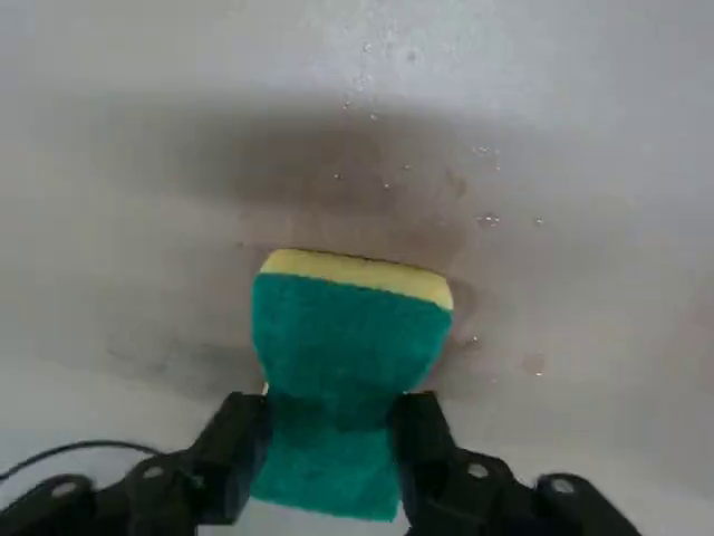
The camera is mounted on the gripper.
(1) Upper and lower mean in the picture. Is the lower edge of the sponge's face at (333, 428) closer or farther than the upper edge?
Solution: farther
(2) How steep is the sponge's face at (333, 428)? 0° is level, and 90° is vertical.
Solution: 1 degree
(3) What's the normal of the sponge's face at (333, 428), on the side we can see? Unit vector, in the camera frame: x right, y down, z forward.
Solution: x=-0.04, y=0.38, z=-0.92
